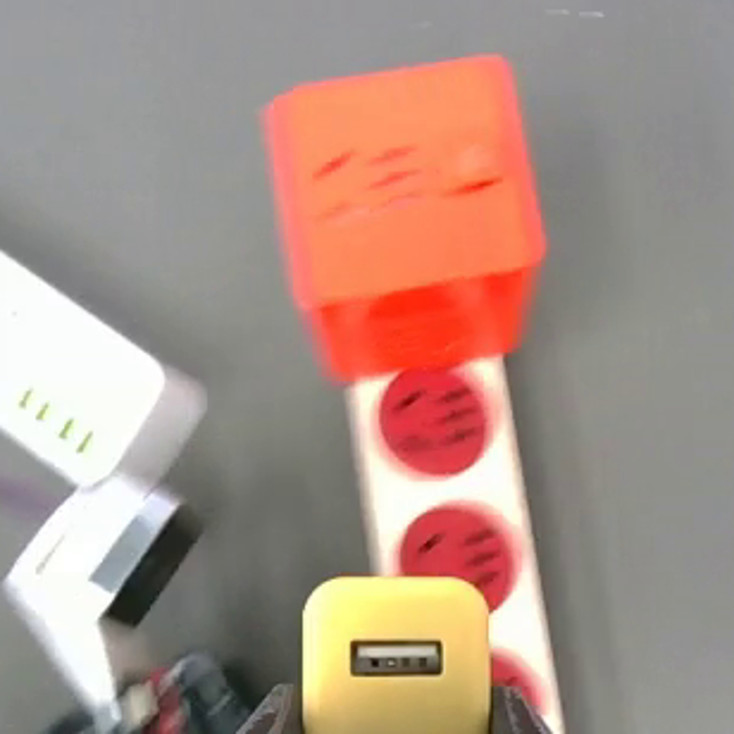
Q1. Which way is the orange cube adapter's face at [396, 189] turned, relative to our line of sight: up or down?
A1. up

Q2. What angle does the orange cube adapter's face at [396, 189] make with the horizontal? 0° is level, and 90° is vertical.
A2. 8°

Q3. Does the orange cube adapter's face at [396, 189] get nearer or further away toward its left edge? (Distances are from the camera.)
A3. further away

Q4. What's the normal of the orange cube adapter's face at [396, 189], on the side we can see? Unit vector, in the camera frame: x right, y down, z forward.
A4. x=-0.22, y=-0.22, z=-0.95

